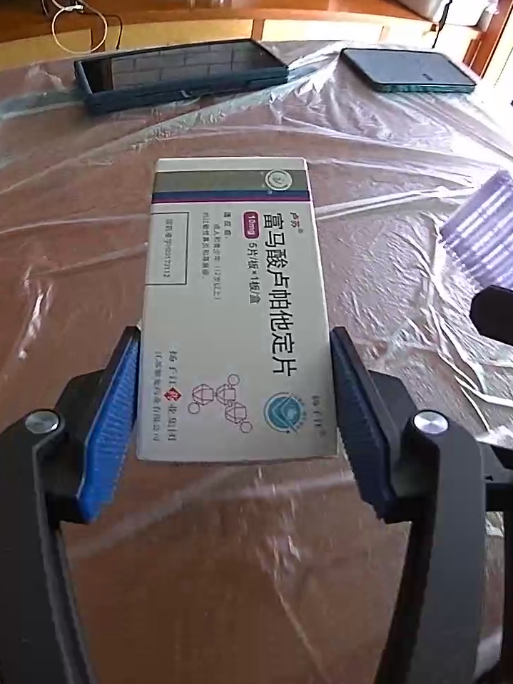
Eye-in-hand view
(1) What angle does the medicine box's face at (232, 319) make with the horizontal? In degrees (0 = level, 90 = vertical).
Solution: 10 degrees
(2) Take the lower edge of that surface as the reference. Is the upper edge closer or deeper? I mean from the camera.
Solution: deeper
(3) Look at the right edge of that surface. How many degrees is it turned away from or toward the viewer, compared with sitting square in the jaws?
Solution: away from the viewer by 2 degrees
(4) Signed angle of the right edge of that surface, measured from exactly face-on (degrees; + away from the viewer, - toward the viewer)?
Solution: 3
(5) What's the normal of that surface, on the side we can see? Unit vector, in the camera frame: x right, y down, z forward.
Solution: (0.09, -0.28, -0.96)
